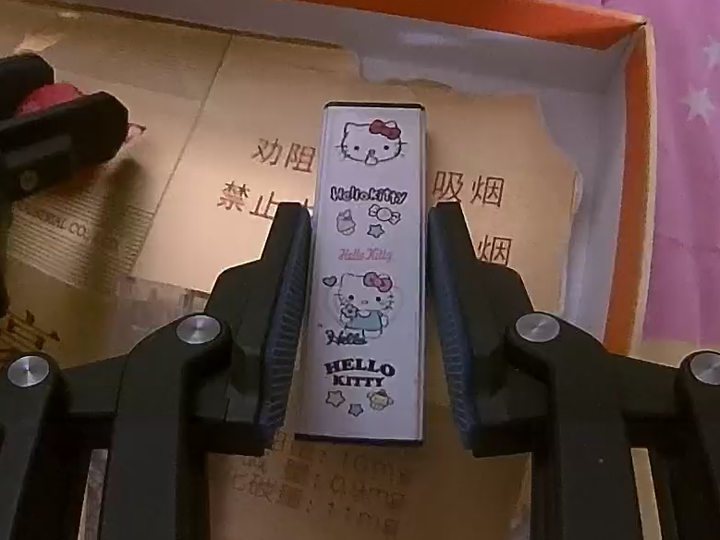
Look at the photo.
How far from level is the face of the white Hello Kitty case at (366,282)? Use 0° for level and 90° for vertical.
3°
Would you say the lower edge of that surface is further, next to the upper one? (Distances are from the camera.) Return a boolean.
false
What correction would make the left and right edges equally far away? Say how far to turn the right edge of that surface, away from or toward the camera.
turn it away from the camera by 5°
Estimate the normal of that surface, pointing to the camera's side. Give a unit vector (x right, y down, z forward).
(-0.09, -0.25, -0.96)
